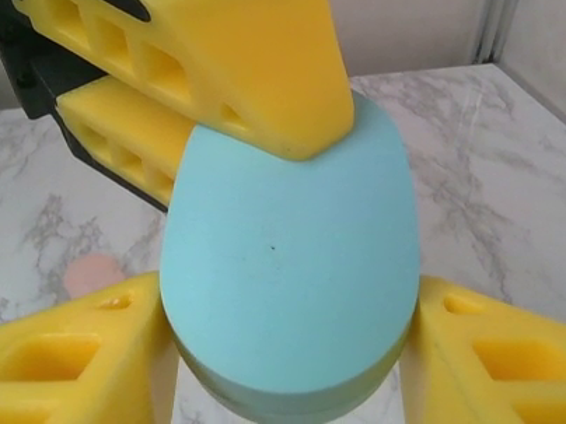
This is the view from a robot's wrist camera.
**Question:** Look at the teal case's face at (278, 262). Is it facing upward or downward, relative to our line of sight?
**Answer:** Upward.

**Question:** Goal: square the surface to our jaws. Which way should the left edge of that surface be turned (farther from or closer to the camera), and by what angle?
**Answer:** 0 degrees.

